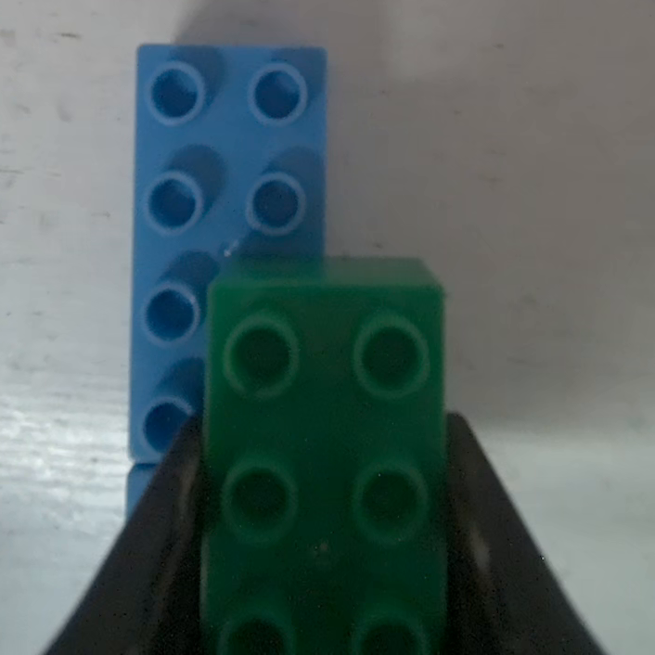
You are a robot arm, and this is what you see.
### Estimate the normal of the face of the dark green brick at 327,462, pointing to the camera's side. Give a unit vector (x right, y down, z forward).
[0.01, 0.21, -0.98]

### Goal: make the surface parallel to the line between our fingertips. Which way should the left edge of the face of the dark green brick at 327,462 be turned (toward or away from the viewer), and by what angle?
Turn it 1° away from the viewer

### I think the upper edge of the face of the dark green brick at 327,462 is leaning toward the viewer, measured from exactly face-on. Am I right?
Yep

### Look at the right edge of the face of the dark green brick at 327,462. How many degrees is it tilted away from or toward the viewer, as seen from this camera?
1° away

